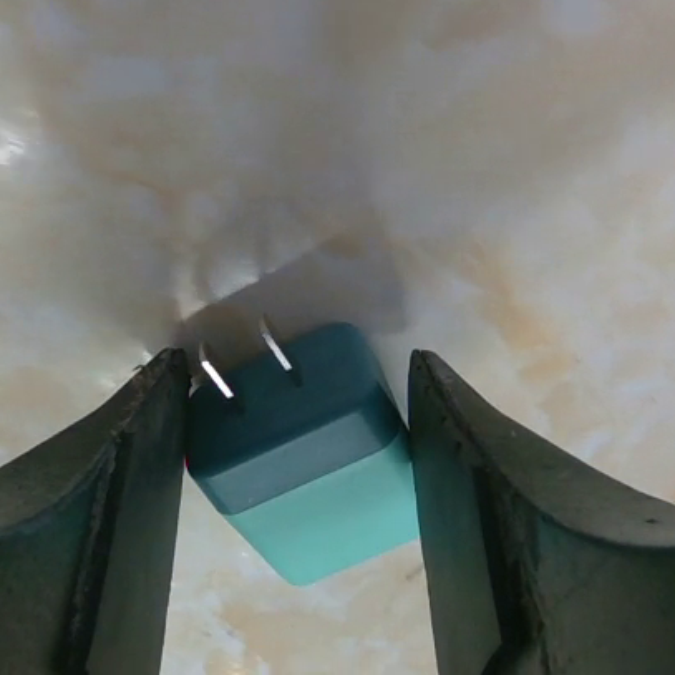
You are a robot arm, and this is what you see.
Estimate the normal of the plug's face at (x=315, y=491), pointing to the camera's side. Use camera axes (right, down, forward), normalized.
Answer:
[0.19, 0.60, -0.78]
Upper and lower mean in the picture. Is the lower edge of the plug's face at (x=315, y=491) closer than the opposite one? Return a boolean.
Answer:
false
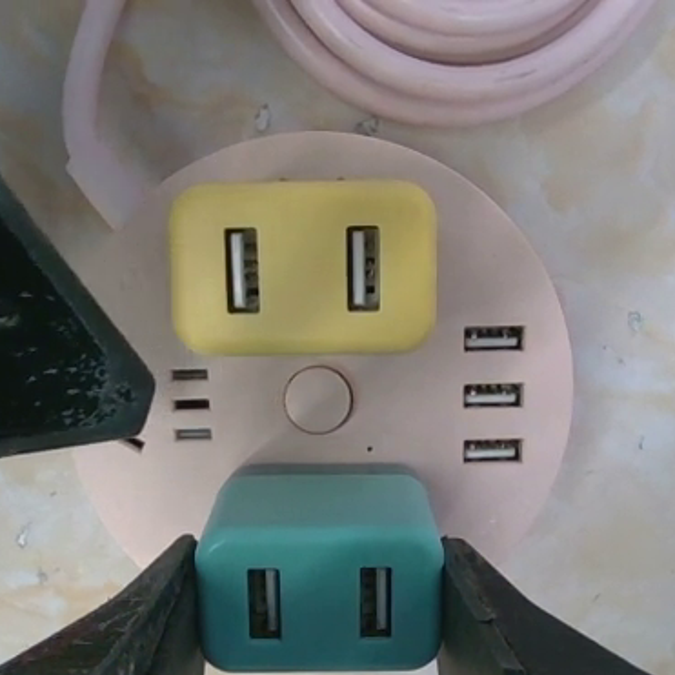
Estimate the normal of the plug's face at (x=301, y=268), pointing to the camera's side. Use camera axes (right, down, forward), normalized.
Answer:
[0.01, 0.09, -1.00]
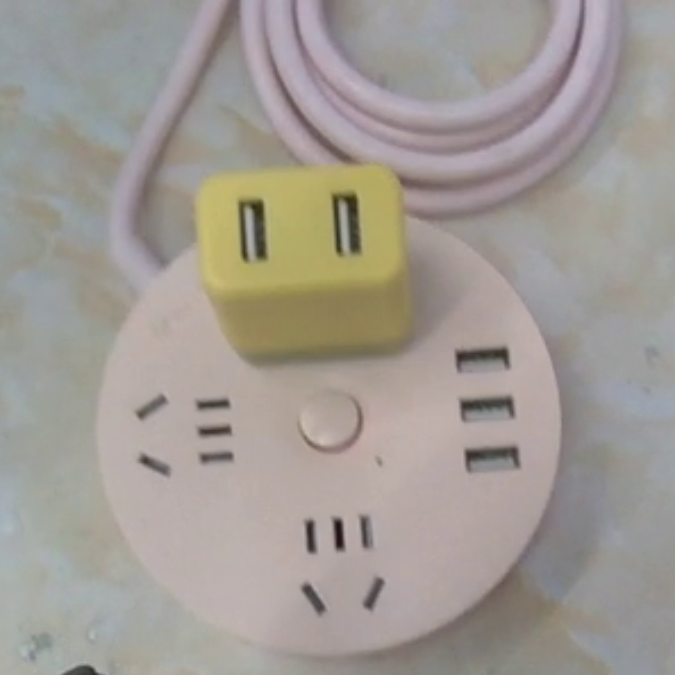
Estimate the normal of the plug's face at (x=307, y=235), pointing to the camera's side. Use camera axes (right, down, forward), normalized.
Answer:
[-0.08, -0.33, -0.94]
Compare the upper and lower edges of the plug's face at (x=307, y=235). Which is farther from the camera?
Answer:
the upper edge
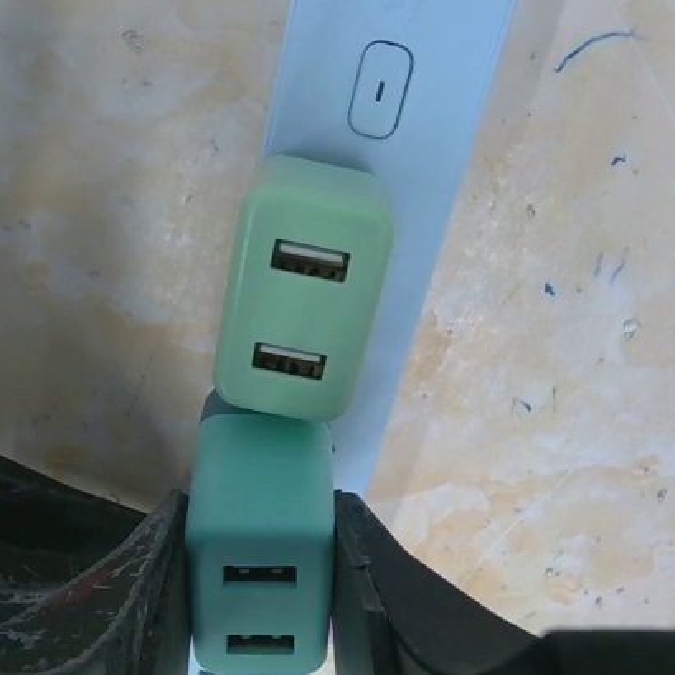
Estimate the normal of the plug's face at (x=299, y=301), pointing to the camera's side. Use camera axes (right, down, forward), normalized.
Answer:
[0.08, 0.29, -0.95]
